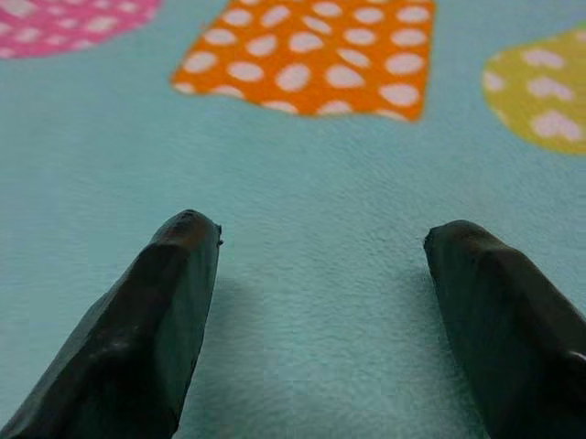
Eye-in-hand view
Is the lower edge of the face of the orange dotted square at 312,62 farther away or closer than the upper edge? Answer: closer
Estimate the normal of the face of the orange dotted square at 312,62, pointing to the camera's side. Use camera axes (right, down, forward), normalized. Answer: x=-0.03, y=-0.61, z=-0.79
